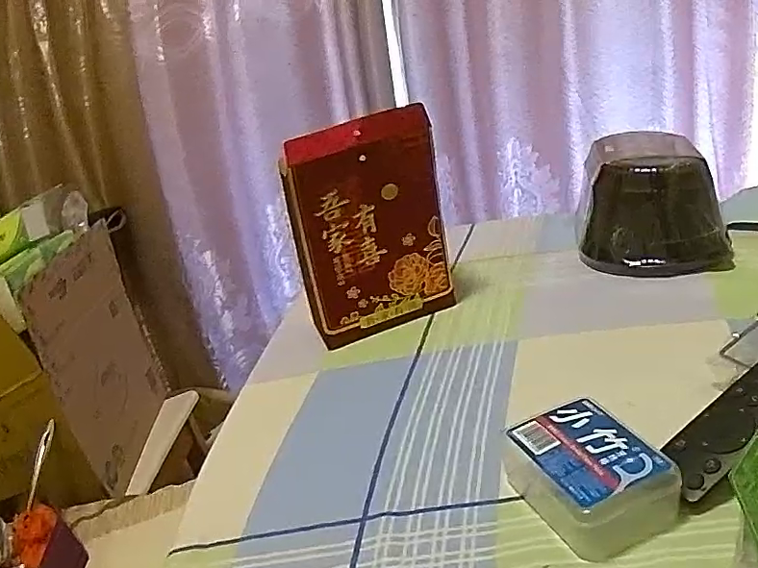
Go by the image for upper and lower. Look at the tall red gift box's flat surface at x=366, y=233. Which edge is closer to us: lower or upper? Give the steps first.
Normal (right, down, forward): [0.26, 0.27, -0.93]
Result: the upper edge
